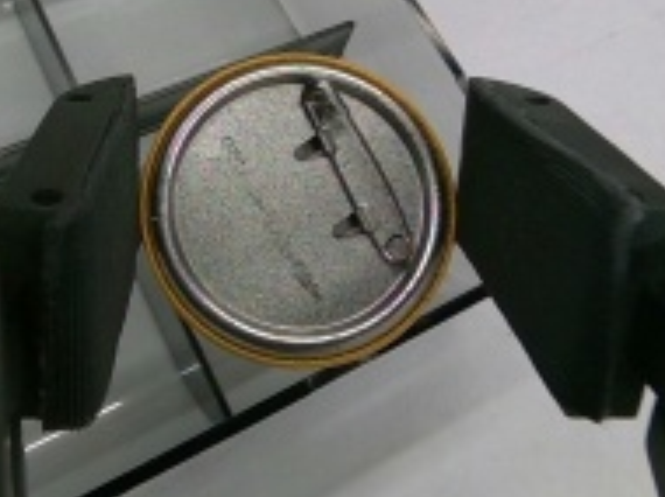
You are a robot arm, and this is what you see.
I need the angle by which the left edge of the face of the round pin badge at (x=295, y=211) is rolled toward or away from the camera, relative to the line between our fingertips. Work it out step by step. Normal (right, down, forward): x=0.11, y=-0.06, z=-0.99
Line between the fingertips: x=0.99, y=-0.01, z=0.11
Result: 0 degrees
